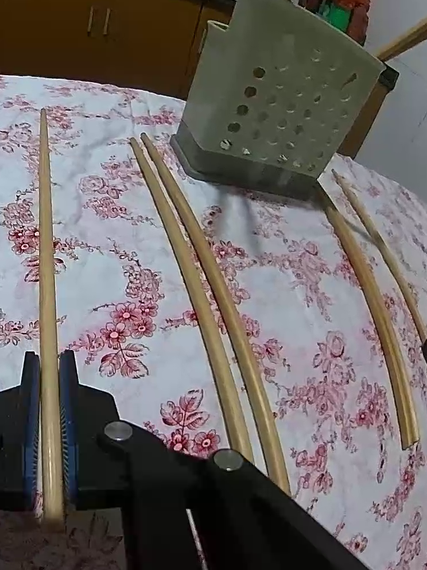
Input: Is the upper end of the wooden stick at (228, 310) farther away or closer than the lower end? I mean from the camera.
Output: farther away
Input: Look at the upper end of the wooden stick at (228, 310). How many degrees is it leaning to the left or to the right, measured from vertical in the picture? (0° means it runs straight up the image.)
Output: to the left by 21°
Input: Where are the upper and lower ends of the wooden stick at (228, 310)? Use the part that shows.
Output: (143, 133) and (282, 496)
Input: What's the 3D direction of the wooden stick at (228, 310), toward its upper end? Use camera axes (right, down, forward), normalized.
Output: x=-0.35, y=-0.80, z=0.49
